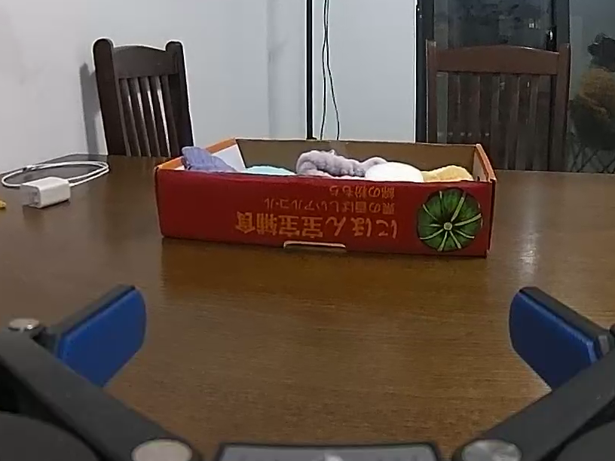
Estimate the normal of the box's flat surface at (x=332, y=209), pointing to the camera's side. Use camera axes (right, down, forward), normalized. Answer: [-0.22, 0.33, -0.92]
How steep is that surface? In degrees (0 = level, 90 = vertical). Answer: 88 degrees
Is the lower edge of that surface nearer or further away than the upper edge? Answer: further away
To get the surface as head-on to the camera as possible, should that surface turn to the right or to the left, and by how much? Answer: turn it 11 degrees to the right
